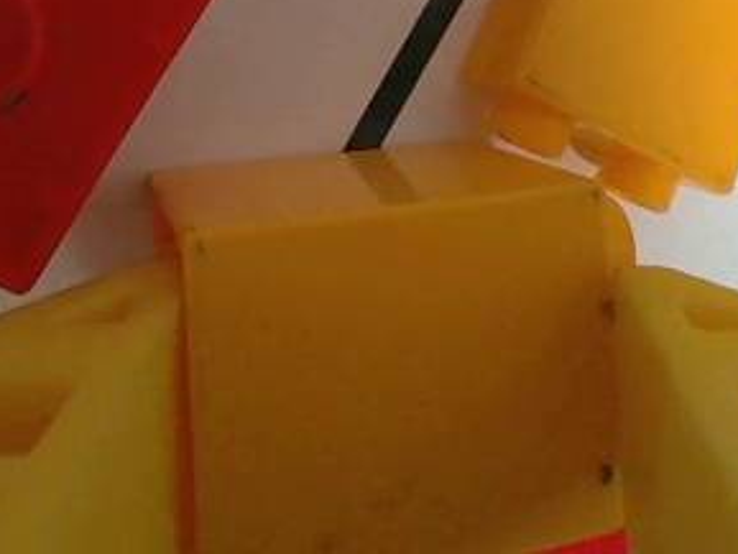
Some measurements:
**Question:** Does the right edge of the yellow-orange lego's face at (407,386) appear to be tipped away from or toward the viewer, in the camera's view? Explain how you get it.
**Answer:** Normal (right, down, forward): (0.29, 0.20, -0.94)
Result: Away from the viewer.

